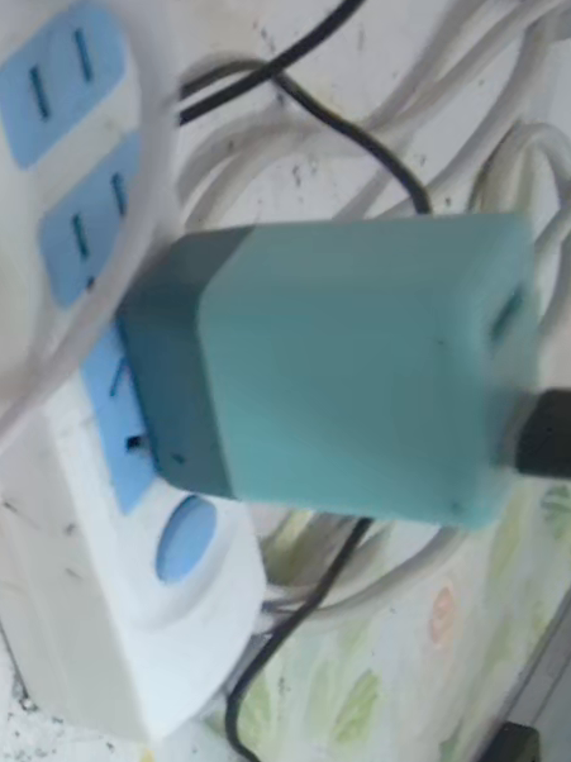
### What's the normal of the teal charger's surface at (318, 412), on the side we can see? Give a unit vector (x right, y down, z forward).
(-0.32, 0.57, -0.75)

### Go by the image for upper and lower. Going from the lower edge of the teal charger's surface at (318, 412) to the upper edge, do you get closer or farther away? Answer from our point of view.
closer

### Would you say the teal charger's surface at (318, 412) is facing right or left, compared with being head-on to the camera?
left

